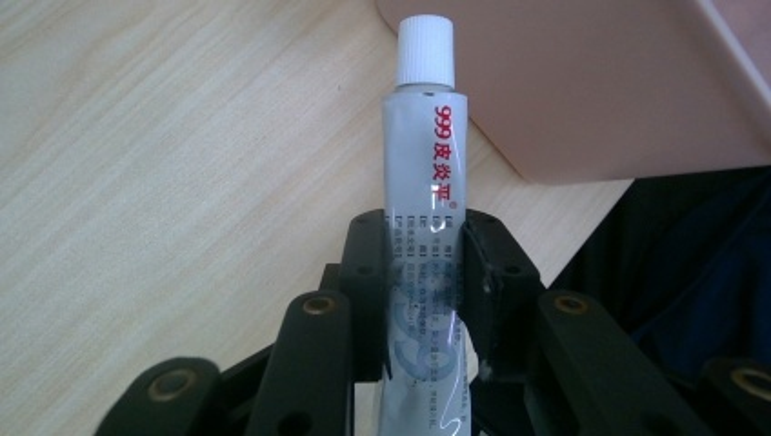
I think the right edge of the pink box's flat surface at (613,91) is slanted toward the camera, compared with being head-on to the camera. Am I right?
Yes
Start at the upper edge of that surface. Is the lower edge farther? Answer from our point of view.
Yes
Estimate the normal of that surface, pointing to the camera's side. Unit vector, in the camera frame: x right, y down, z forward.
x=-0.67, y=0.73, z=-0.13
